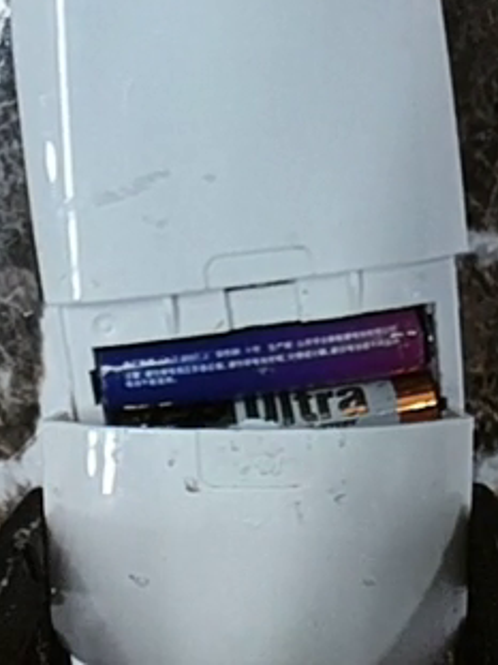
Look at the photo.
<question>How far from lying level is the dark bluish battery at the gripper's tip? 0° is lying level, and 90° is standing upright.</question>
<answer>0°</answer>
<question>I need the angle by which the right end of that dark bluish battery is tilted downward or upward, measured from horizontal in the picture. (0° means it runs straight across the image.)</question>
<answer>8° up</answer>
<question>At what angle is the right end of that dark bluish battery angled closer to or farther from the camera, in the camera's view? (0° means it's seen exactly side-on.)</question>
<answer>2° farther</answer>
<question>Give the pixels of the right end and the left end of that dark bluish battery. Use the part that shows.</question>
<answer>426,335 and 97,384</answer>
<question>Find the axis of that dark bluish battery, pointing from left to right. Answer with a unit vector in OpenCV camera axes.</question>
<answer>x=0.99, y=-0.15, z=0.02</answer>
